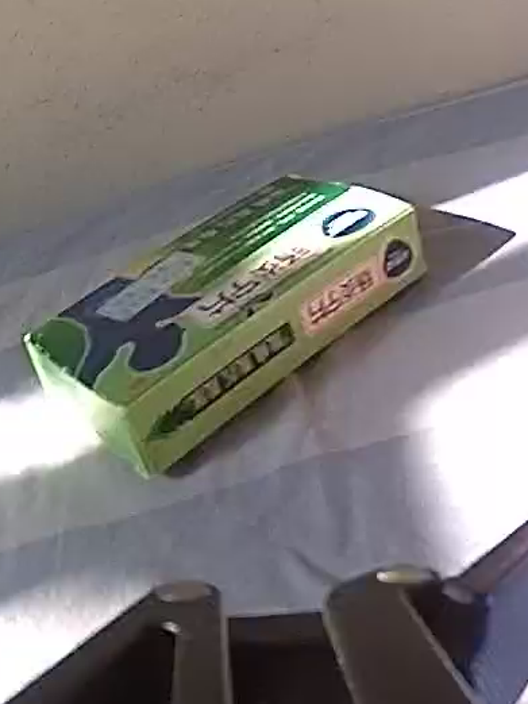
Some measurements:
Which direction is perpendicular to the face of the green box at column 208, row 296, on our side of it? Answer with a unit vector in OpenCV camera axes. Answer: x=-0.31, y=-0.80, z=-0.51
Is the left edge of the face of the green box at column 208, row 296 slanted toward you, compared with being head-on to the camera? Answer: nope
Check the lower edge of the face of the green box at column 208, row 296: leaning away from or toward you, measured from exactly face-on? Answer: toward
